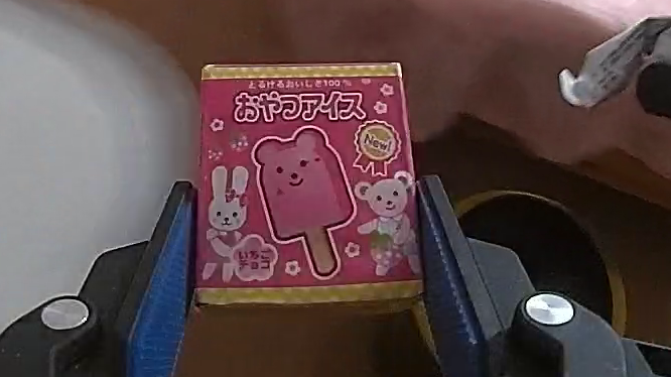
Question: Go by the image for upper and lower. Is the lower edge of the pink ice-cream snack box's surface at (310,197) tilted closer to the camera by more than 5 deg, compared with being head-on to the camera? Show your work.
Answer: Normal (right, down, forward): [0.11, -0.31, -0.94]
Result: Yep.

